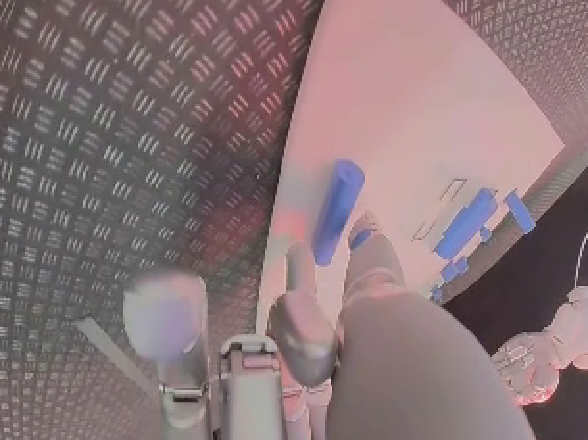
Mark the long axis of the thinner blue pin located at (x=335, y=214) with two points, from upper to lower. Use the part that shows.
(x=353, y=164) and (x=318, y=264)
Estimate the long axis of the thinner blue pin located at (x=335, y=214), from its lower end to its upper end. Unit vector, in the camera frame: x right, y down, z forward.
x=0.18, y=-0.70, z=-0.69
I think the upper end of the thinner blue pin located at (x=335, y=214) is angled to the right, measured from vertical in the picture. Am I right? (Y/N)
Y
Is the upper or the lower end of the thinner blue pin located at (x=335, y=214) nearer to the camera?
upper
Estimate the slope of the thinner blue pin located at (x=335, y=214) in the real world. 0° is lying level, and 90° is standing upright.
0°
